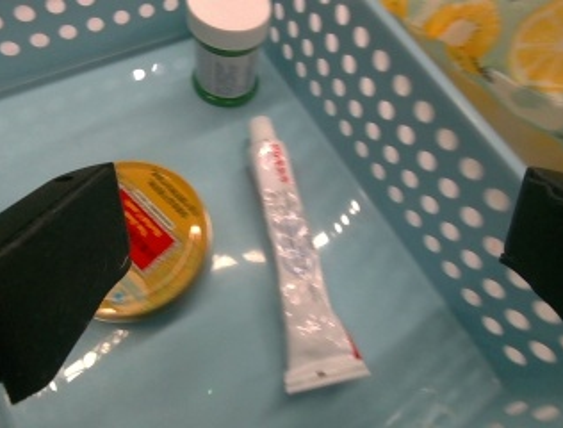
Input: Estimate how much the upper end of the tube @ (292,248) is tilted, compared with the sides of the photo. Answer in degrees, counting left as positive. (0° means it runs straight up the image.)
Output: 15
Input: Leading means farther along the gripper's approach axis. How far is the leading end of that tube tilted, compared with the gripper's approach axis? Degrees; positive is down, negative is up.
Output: -53
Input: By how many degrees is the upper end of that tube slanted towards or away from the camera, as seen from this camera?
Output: 16° away from the camera.
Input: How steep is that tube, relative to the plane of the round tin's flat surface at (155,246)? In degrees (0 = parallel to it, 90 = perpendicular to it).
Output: 0°.
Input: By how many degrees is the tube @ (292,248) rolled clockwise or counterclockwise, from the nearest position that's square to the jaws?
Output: 17° counterclockwise.
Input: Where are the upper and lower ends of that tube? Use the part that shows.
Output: (258,117) and (328,386)
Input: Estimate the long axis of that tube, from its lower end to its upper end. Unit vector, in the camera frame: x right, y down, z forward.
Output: [-0.24, -0.91, 0.34]
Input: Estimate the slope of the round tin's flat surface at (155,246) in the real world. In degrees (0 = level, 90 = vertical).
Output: 1°.
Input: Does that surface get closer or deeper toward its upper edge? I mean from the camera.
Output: Deeper.
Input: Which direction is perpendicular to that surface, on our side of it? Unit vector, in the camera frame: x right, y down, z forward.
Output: [0.11, -0.37, -0.92]
